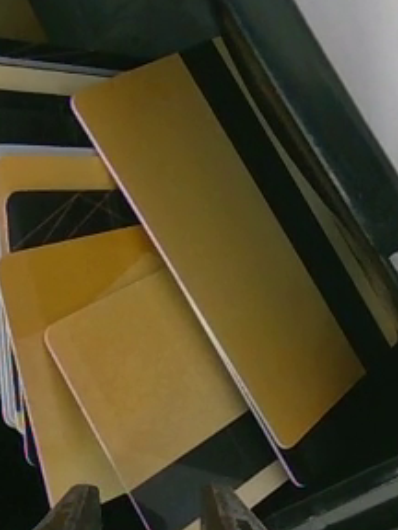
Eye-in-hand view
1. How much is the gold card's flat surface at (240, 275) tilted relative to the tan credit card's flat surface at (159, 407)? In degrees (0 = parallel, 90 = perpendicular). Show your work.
Normal (right, down, forward): (0.52, -0.29, -0.80)
Other normal: (0.38, -0.16, -0.91)
Result: 12 deg
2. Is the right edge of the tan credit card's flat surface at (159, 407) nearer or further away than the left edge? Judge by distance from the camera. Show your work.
Normal (right, down, forward): (0.38, -0.16, -0.91)
Result: further away
